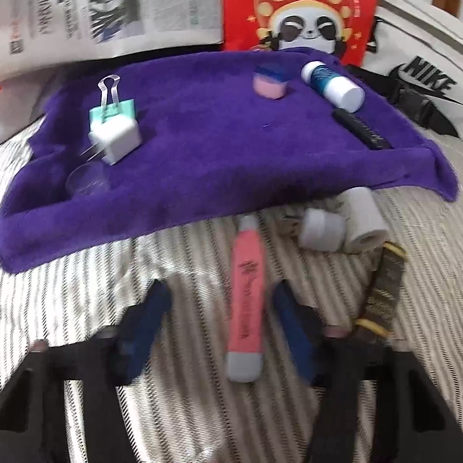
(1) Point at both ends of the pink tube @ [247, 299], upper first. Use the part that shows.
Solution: [248, 215] and [243, 382]
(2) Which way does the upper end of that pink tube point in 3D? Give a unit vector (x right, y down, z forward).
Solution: (0.04, -0.88, 0.47)
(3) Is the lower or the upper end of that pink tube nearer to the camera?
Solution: lower
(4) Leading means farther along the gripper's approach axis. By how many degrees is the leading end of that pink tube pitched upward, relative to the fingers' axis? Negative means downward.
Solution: 45
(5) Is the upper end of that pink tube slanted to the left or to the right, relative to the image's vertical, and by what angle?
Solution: 2 degrees right
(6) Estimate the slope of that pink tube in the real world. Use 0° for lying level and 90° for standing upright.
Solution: 4 degrees
